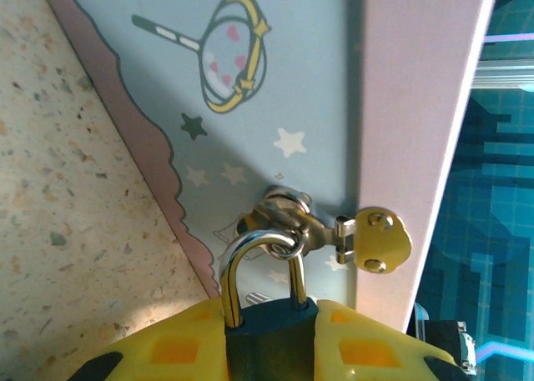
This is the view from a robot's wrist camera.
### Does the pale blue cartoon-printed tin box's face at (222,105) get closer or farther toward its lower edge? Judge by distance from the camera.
farther

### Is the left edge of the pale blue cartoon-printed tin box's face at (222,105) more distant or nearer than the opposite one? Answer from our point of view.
more distant

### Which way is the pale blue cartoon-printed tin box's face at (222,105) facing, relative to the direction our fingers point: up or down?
down

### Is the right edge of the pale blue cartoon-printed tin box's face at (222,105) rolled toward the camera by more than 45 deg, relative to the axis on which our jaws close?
no

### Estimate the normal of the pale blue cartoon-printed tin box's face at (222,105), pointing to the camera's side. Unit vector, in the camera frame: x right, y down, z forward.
(-0.36, 0.67, -0.65)

